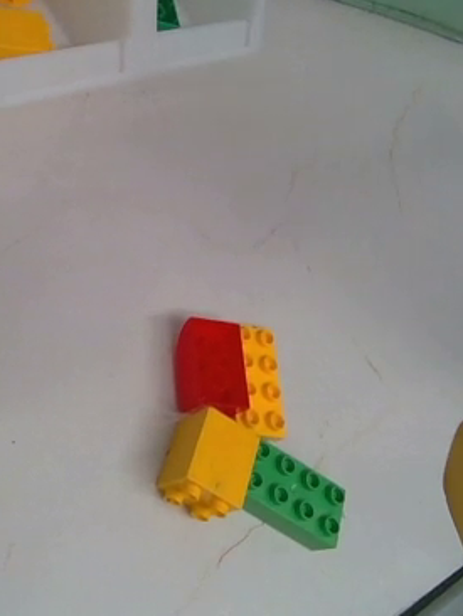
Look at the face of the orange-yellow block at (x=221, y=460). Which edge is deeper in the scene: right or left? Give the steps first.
Normal (right, down, forward): [0.52, -0.36, -0.77]
Result: right
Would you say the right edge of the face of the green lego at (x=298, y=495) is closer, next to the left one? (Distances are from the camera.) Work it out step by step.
Normal (right, down, forward): [0.56, -0.34, -0.76]
Result: no
